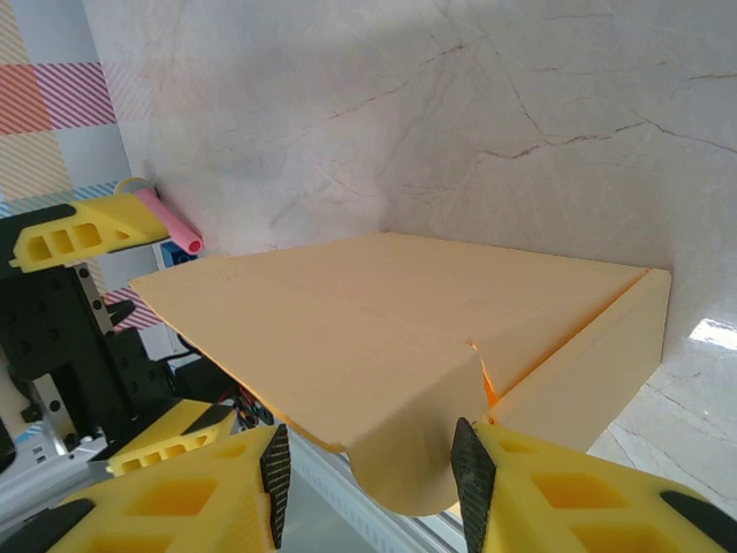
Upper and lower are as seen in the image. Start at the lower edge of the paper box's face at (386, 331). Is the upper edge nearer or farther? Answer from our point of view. Farther
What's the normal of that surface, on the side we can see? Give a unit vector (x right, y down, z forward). x=-0.07, y=-0.96, z=-0.28
